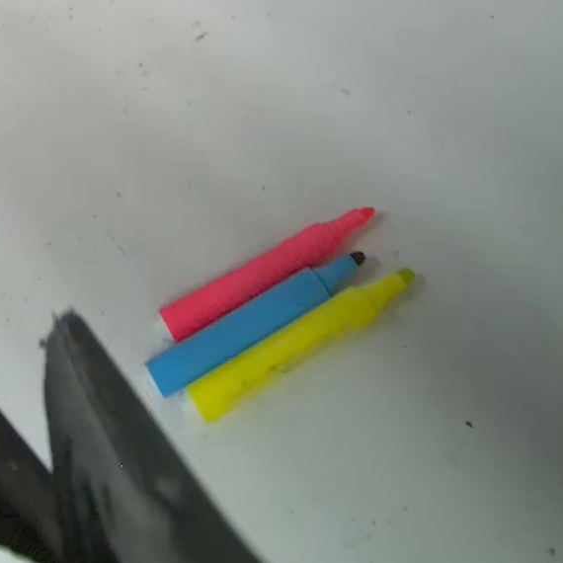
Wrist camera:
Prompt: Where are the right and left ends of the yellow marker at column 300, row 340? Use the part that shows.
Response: column 411, row 270 and column 195, row 405

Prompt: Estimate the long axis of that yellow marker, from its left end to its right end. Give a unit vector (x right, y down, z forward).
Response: x=0.81, y=-0.55, z=0.20

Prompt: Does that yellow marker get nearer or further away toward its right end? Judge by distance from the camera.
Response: Further away

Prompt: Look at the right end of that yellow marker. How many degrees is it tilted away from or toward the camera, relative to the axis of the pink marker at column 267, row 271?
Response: 0°

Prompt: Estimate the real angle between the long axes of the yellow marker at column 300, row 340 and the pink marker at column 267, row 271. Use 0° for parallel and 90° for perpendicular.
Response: 2°

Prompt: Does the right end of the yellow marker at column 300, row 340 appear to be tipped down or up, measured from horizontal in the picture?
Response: Up

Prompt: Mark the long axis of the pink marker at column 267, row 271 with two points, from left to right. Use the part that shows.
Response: column 167, row 327 and column 374, row 211

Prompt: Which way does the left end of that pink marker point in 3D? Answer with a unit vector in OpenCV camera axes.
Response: x=-0.83, y=0.52, z=-0.21

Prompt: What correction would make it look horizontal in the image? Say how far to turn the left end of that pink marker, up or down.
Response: Turn it up by 29°

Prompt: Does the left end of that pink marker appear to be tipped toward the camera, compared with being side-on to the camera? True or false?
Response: True

